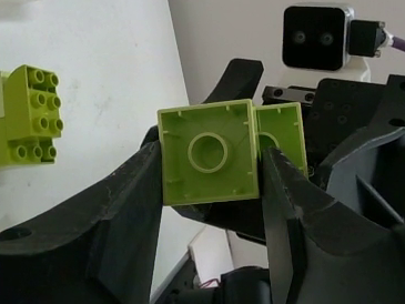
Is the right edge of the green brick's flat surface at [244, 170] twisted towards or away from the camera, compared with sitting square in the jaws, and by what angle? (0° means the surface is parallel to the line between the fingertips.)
3° towards the camera.

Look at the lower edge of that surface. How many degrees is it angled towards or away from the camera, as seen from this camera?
1° towards the camera.

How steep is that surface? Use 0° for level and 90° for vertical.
80°.

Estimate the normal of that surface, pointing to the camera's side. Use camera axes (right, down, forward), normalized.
[-0.14, -0.06, -0.99]

